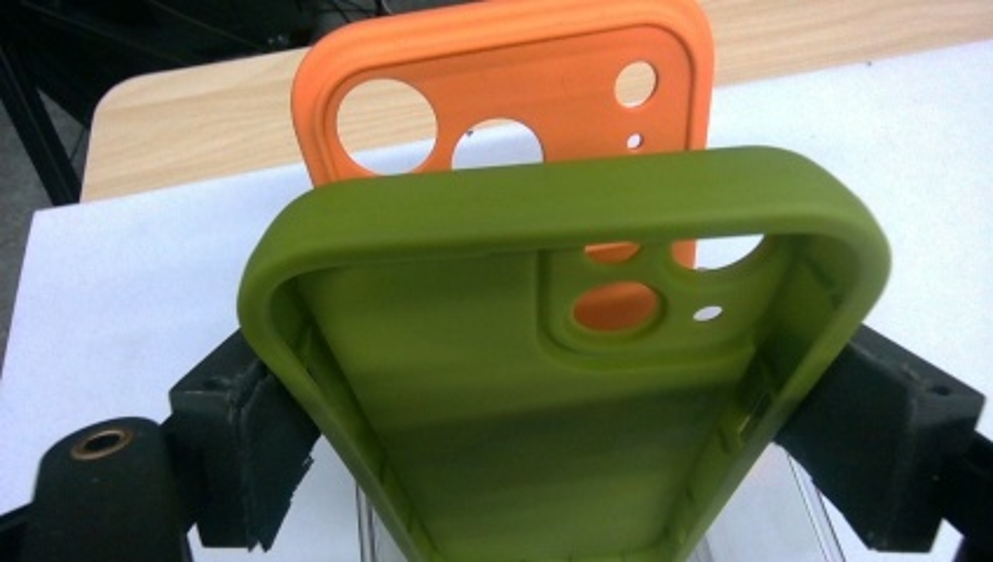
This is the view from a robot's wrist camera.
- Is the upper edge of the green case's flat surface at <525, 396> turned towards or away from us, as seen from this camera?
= Towards
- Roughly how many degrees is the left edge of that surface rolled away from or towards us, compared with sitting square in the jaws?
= 4° towards
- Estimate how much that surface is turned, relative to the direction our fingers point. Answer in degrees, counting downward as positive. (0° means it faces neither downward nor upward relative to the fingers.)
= 23
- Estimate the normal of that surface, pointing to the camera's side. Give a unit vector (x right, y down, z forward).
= (0.07, 0.64, -0.76)
